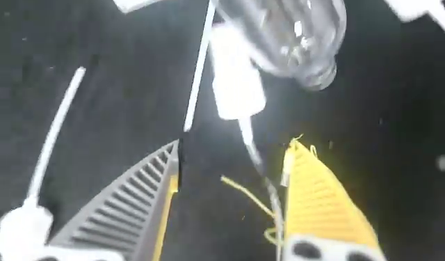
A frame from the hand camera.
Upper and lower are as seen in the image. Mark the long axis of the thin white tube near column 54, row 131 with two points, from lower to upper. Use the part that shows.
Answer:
column 27, row 203 and column 80, row 66
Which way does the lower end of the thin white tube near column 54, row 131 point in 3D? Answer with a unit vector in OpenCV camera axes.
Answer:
[-0.47, 0.81, 0.34]
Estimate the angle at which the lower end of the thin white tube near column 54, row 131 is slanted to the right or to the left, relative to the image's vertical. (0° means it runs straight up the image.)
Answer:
21 degrees left
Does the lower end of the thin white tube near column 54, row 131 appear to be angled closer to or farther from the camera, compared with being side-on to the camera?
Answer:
farther
